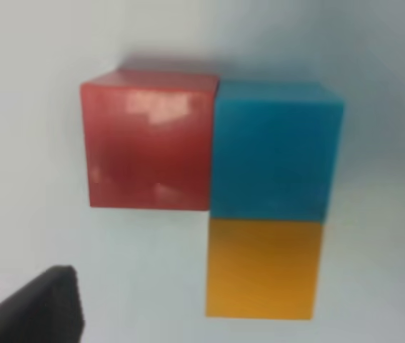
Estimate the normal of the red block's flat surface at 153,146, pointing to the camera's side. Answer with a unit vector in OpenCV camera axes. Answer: [-0.04, 0.34, -0.94]
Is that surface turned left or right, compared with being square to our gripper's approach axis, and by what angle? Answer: Left by 1°.
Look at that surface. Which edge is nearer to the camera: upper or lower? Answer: Upper.
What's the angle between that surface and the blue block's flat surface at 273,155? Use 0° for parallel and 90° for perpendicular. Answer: 2°.
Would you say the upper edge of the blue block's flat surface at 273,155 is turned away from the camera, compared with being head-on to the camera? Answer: No.
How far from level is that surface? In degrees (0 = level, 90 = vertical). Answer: 0°.
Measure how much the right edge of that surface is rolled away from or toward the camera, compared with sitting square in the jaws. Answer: Toward by 2°.
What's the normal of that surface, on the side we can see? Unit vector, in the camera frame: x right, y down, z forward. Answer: [-0.07, 0.34, -0.94]
